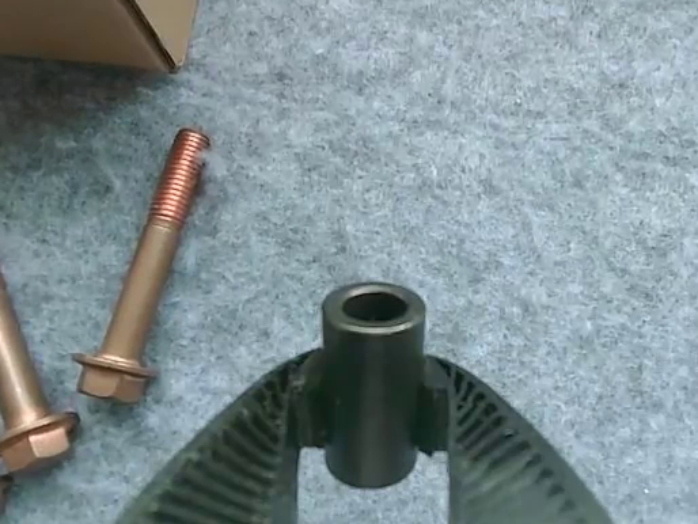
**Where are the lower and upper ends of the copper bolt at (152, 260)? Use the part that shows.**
(107, 399) and (194, 130)

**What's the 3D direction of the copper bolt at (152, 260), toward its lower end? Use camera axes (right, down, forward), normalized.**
(-0.21, 0.95, -0.24)

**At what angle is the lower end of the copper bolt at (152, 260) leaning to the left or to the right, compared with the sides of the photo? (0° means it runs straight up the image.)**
18° to the left.

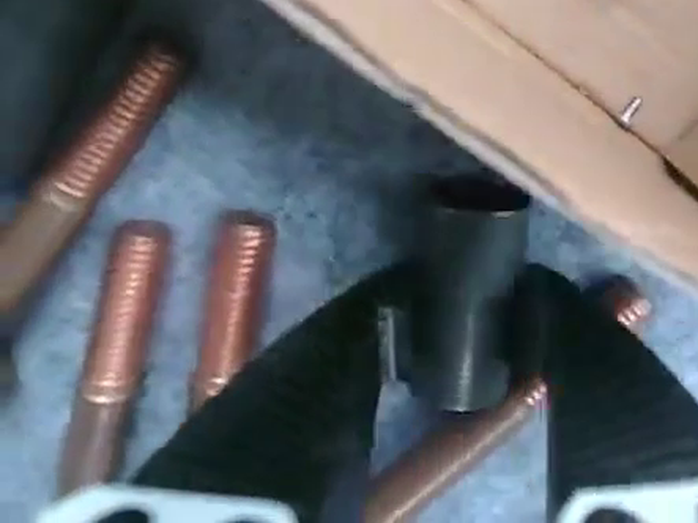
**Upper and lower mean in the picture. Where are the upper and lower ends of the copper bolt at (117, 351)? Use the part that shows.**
(149, 221) and (83, 496)

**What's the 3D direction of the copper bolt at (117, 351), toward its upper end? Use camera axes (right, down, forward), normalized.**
(0.24, -0.92, -0.31)

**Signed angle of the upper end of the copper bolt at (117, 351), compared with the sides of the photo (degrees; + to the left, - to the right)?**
-13

